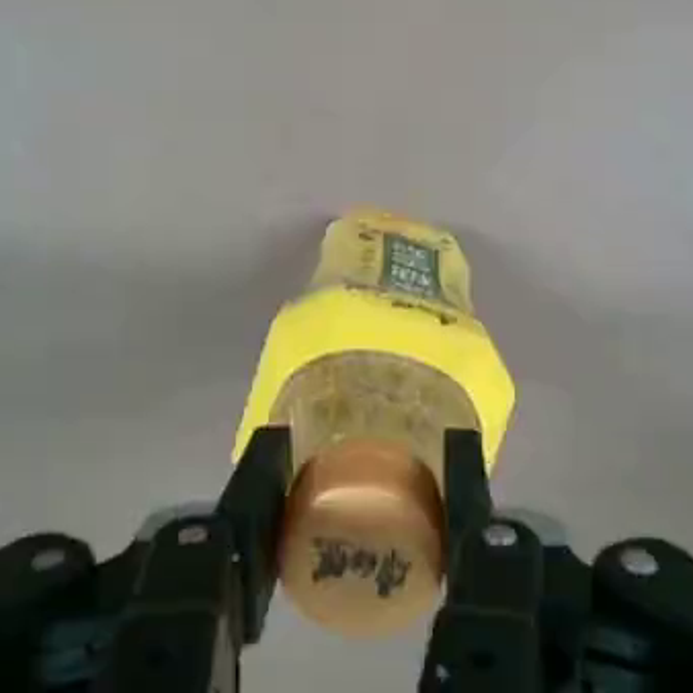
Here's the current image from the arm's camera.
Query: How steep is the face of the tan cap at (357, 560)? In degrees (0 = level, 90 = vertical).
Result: 5°
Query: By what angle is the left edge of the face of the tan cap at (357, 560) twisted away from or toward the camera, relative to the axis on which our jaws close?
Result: 1° toward
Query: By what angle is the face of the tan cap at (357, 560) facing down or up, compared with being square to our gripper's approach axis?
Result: 3° up
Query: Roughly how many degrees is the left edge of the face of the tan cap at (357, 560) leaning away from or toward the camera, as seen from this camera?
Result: 4° away
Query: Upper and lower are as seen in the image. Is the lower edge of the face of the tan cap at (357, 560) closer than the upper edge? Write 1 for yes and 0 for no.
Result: 0
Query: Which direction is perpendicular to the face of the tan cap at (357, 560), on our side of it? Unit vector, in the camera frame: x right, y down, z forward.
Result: (-0.07, 0.23, -0.97)
